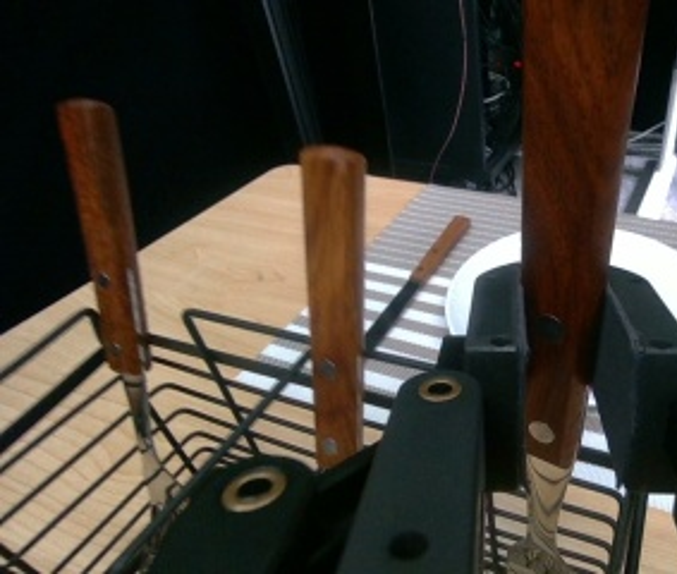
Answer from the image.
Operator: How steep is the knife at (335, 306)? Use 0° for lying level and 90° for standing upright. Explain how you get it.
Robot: Ends: upper (328, 148); lower (342, 466)
Axis, lower to upper (right, down, forward): (-0.03, -0.93, -0.37)
Up: (-0.21, -0.79, -0.58)
Result: 72 deg
